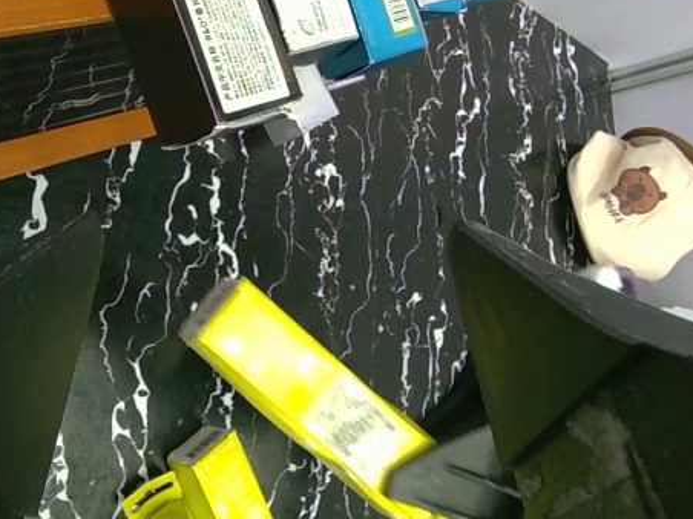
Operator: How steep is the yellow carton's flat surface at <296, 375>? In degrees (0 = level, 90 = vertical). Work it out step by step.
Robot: Normal (right, down, forward): [0.50, 0.01, -0.87]
Up: [0.69, -0.06, -0.72]
Result: 14°
